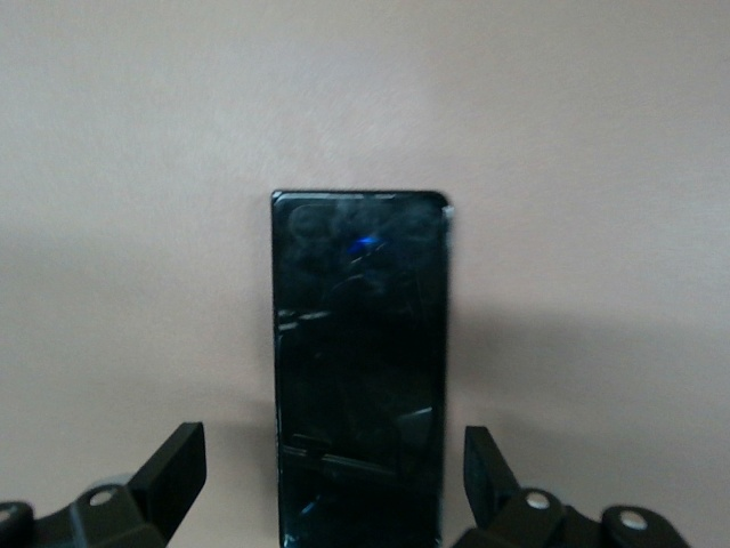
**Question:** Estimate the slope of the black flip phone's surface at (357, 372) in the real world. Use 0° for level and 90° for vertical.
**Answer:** 1 degree

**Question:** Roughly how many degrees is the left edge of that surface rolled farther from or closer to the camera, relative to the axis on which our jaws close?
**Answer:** Farther by 3 degrees

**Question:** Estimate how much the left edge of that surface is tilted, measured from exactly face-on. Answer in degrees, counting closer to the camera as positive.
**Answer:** -4

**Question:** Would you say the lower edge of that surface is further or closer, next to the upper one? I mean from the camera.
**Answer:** Further

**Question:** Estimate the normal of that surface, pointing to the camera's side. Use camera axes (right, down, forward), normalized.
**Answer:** [-0.06, 0.08, -1.00]

